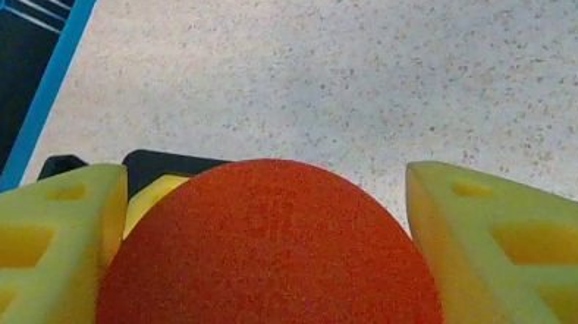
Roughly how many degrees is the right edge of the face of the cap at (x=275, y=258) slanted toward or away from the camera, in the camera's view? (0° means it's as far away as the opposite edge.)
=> toward by 3 deg
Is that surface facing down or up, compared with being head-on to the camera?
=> up
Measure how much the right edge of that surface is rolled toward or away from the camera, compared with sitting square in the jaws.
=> toward by 3 deg
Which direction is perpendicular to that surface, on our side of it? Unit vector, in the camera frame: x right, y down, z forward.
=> x=-0.03, y=-0.59, z=-0.80
